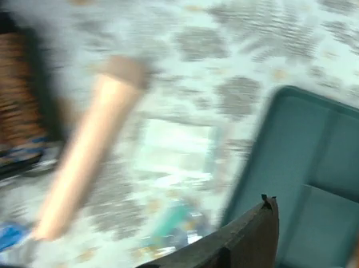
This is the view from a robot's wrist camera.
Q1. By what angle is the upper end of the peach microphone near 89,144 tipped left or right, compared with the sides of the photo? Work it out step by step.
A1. Ends: upper 132,59; lower 42,240
Result: 26° right

